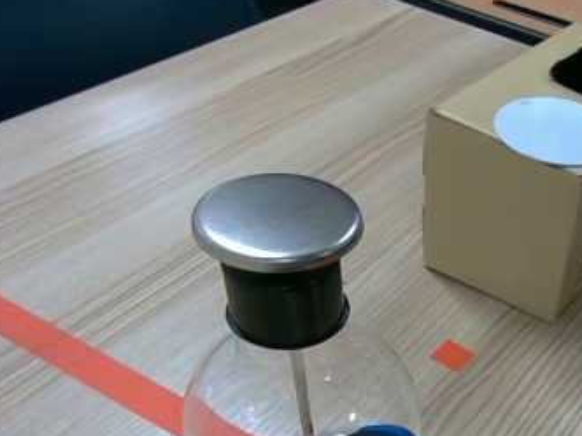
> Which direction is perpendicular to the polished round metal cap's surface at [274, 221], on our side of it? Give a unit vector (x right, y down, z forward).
[-0.05, -0.83, -0.56]
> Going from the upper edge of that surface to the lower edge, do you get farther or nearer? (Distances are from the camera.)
Nearer
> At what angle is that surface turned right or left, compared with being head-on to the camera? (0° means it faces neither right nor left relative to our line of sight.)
Left by 6°
